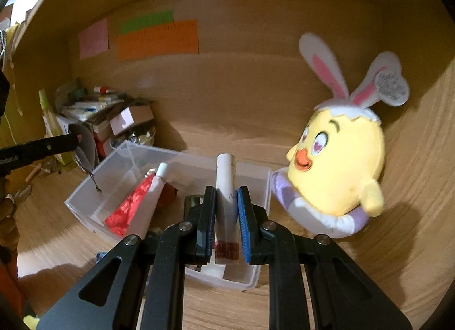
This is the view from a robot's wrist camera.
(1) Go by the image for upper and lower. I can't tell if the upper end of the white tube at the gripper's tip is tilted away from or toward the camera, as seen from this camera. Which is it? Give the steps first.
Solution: Ends: upper (225, 153); lower (227, 264)
Axis, lower to upper (right, down, forward): [-0.02, -0.85, 0.53]
Result: away
